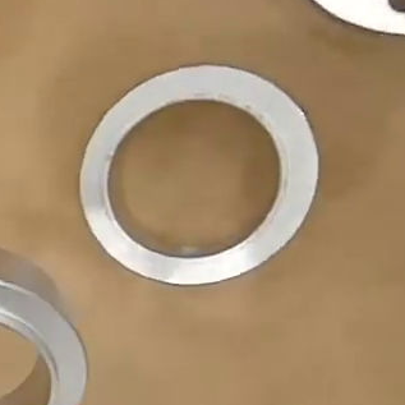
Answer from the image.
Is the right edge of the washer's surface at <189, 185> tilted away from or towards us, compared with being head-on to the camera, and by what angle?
4 deg towards
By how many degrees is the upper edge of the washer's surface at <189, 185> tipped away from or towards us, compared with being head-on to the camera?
7 deg towards
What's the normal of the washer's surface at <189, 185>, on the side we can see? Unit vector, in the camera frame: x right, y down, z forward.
(-0.05, 0.15, -0.99)
